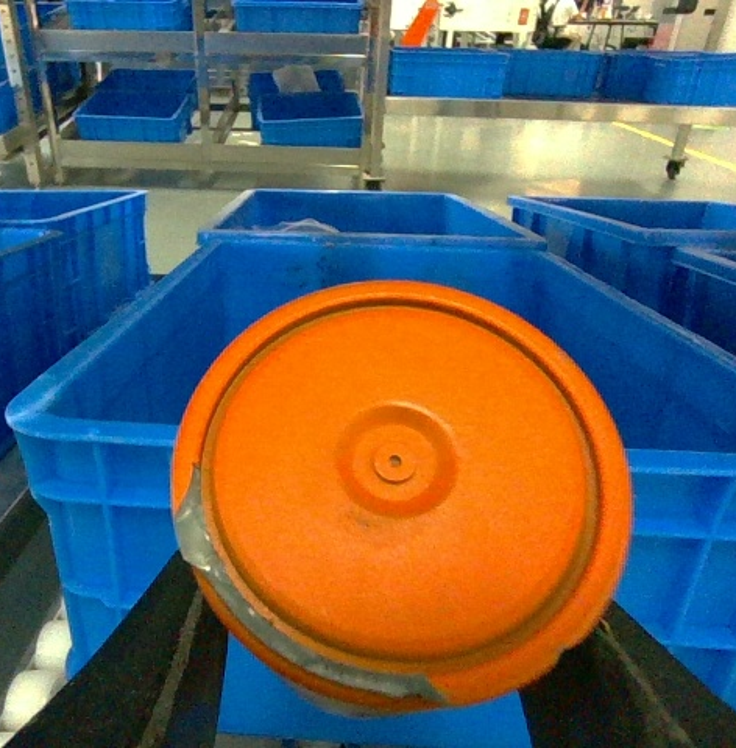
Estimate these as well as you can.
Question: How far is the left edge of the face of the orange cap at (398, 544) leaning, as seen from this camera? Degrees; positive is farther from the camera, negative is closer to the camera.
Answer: -7

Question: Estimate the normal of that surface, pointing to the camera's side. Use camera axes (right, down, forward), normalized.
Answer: x=0.07, y=-0.23, z=-0.97

